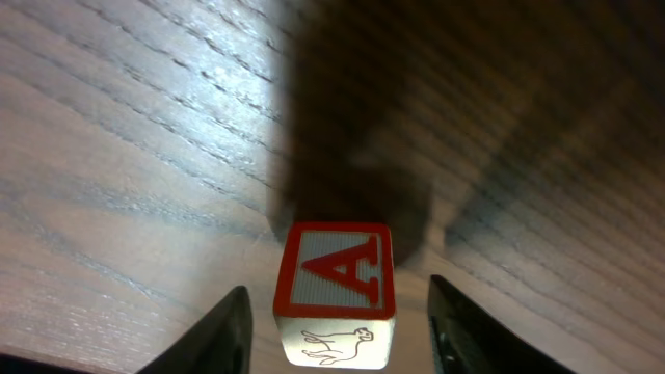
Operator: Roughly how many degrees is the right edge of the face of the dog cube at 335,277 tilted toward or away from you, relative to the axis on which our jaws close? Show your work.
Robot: Normal (right, down, forward): x=-0.03, y=-0.69, z=-0.72
Line between the fingertips: x=1.00, y=0.01, z=0.00
Result: 2 degrees toward me
